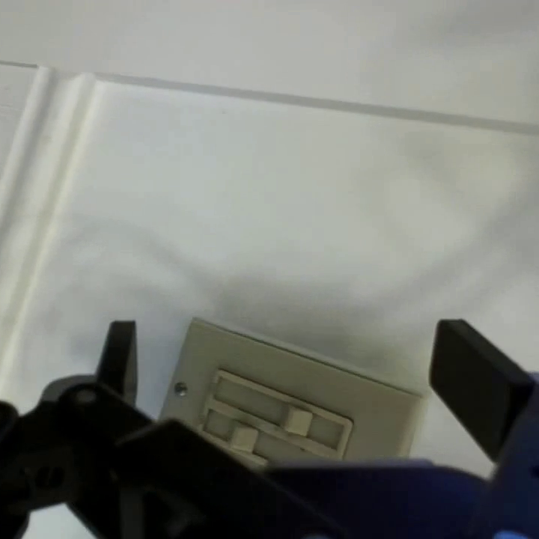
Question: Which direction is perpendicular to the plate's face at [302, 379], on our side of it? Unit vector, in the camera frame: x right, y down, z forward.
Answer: (-0.26, -0.18, -0.95)

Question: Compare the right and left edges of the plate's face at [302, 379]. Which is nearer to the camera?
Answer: right

